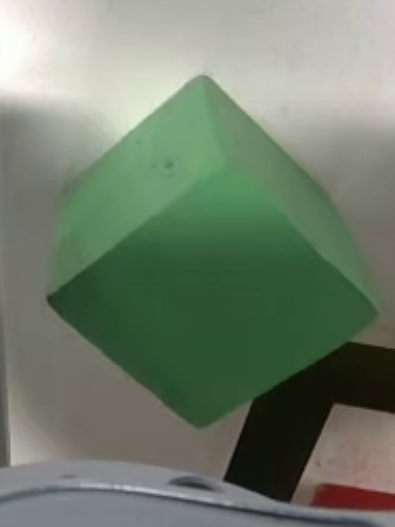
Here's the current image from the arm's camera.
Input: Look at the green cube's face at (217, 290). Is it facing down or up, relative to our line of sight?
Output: Down
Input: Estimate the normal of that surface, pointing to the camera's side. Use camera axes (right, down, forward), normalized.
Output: (0.08, 0.53, -0.85)
